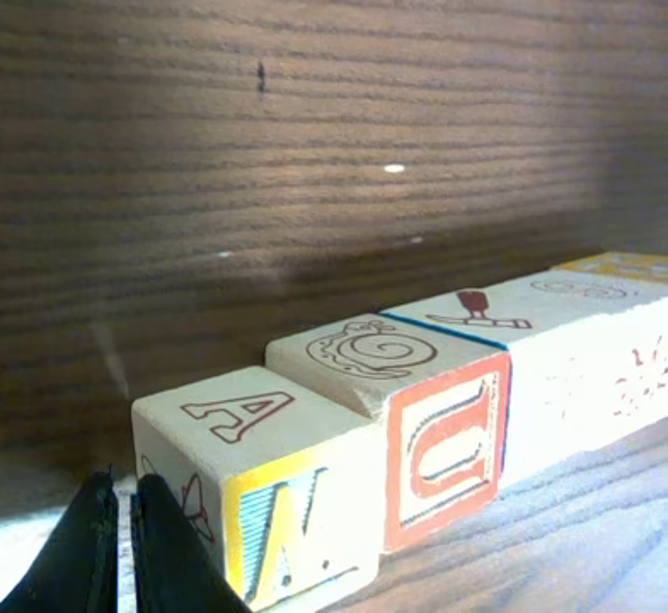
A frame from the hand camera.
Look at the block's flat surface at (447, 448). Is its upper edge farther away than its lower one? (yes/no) No
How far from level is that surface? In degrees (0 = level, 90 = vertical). 2 degrees
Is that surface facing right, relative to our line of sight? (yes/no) Yes
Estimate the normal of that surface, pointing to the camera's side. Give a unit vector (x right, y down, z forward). [0.70, 0.16, -0.70]
